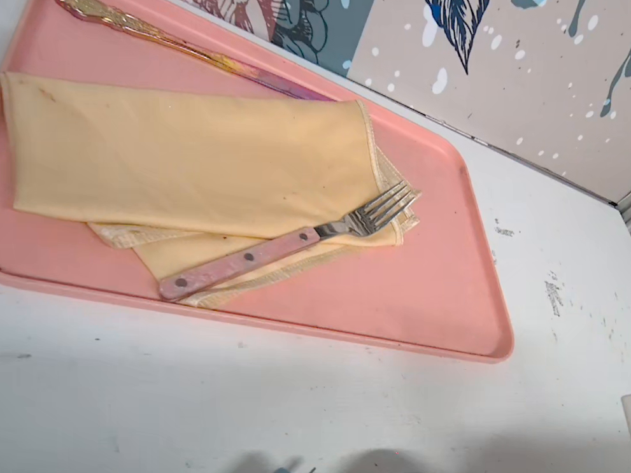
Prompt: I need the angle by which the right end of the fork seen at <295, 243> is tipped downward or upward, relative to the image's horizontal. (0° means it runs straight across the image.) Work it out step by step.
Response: Ends: right <419, 198>; left <159, 292>
Result: up by 20°

